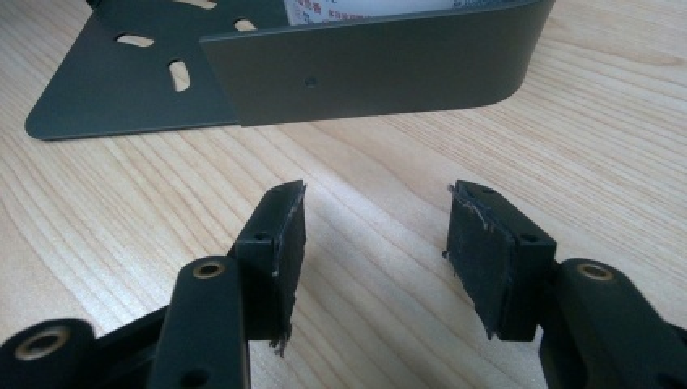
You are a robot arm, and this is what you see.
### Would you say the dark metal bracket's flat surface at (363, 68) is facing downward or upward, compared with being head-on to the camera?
downward

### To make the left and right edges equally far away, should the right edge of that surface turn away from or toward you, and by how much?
turn it 4° toward me

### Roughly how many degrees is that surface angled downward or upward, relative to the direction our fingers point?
41° downward

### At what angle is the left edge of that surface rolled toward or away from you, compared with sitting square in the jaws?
1° toward me

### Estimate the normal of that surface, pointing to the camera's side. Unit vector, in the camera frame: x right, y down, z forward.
(0.02, 0.86, -0.51)

